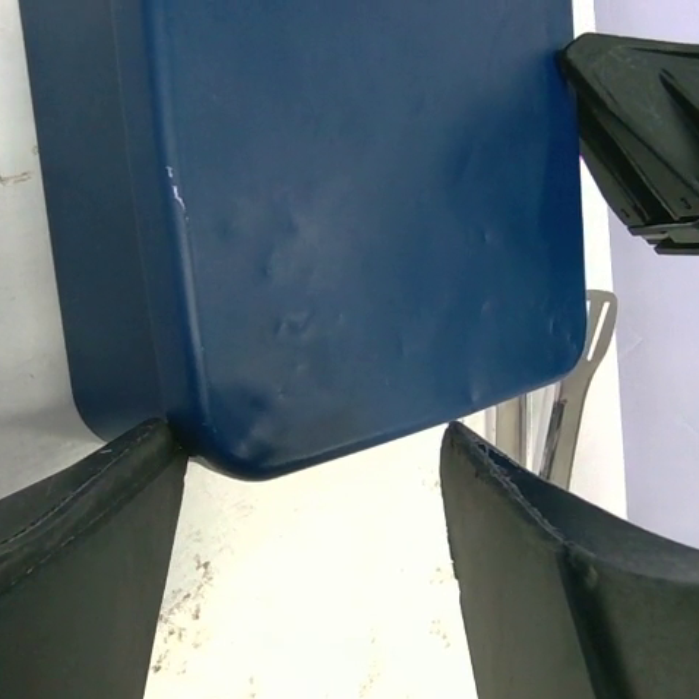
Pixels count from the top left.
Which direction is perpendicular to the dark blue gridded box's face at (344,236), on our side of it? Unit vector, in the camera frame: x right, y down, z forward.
[0.65, -0.01, -0.76]
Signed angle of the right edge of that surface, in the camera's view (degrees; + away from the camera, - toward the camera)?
40
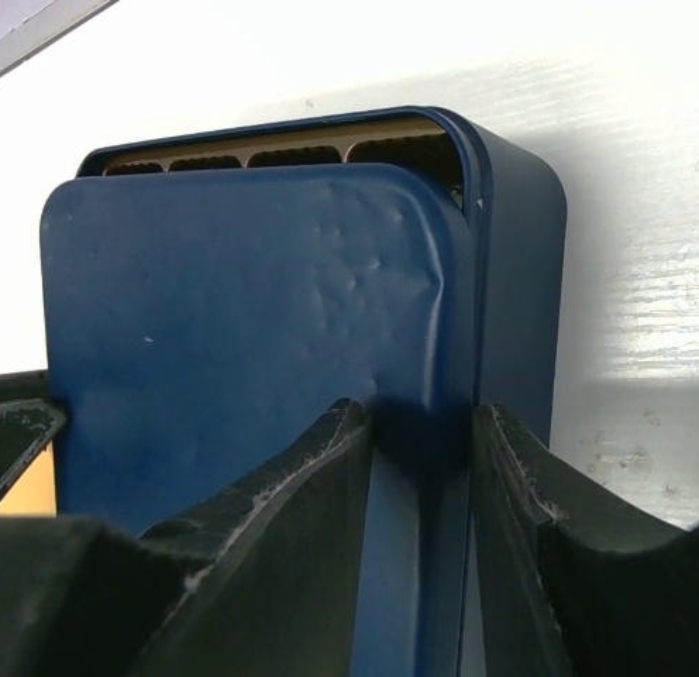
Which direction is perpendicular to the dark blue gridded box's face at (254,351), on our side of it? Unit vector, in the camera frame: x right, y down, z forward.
[-0.65, 0.05, -0.76]
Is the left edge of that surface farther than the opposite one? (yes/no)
yes
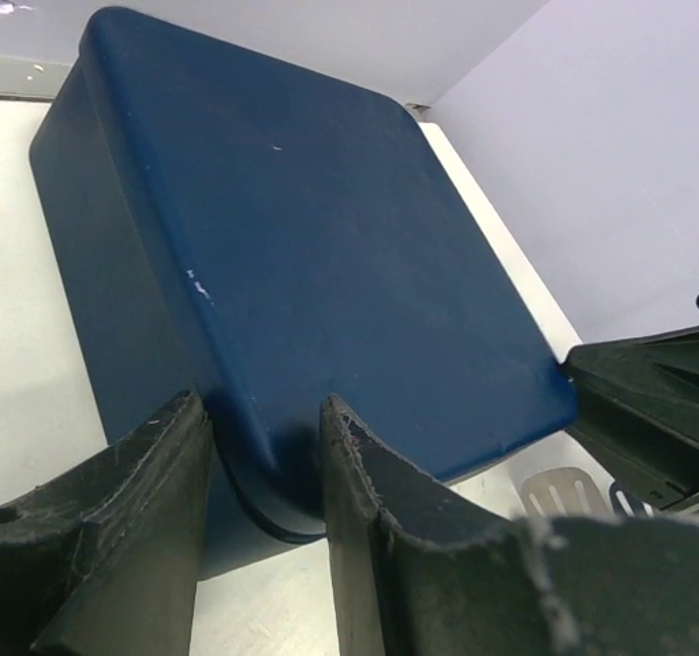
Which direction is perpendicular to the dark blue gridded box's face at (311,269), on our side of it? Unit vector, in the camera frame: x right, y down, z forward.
[0.63, -0.50, -0.59]
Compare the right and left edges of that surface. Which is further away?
the right edge
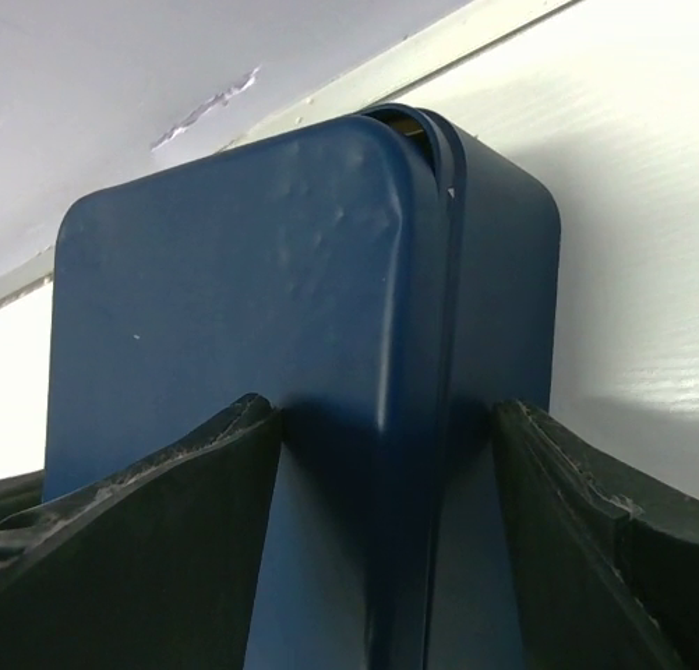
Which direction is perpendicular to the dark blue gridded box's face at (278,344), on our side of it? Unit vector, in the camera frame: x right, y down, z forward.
[-0.69, -0.09, -0.72]
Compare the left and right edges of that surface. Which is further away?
the left edge
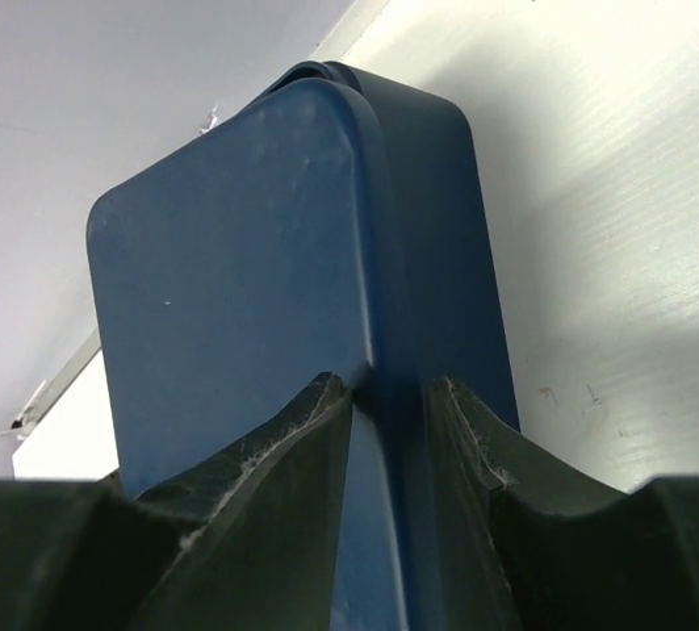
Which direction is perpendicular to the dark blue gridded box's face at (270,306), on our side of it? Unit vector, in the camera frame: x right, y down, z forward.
[-0.70, 0.07, -0.71]
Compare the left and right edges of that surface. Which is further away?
the left edge
